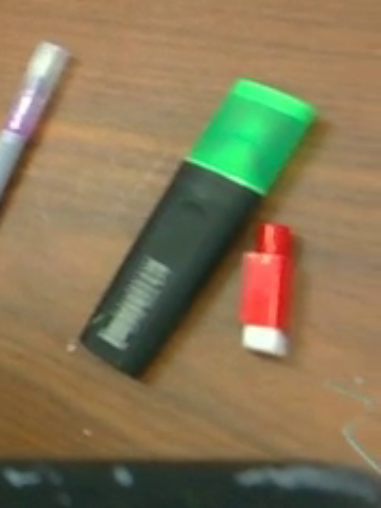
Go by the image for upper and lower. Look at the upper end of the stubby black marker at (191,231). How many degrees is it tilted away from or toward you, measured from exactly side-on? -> 1° away
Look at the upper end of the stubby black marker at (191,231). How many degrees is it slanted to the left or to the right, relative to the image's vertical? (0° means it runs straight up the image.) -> 33° right
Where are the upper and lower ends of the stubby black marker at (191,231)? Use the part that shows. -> (281,92) and (107,361)
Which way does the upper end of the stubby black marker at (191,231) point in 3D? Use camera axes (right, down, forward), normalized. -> [0.51, -0.86, 0.00]
